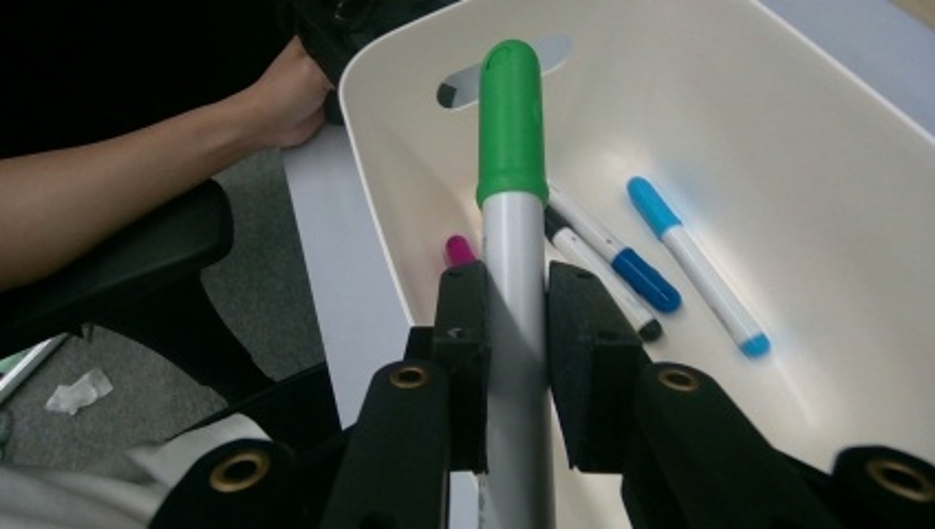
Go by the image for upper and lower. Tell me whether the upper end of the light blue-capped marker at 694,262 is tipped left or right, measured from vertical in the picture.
Left
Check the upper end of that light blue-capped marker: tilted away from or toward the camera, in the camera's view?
Away from the camera
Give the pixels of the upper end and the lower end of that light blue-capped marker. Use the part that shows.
631,179 and 762,354
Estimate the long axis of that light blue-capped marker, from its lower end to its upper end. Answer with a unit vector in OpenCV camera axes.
x=-0.39, y=-0.80, z=0.46
